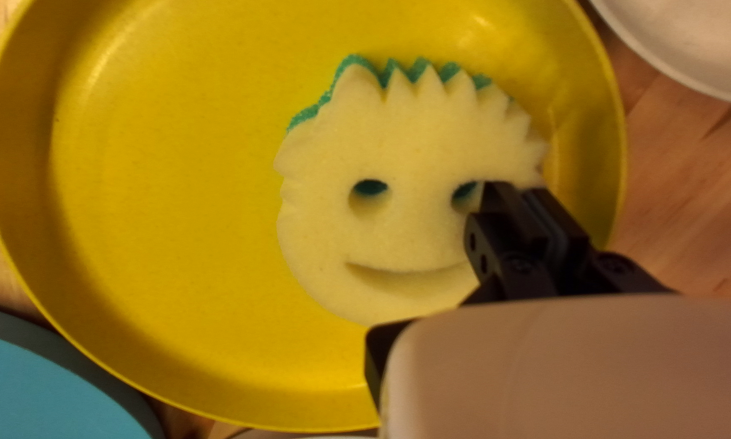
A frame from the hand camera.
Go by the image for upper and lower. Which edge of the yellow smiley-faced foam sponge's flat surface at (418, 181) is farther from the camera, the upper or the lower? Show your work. Normal (right, down, forward): [0.07, 0.41, -0.91]
Result: The lower edge.
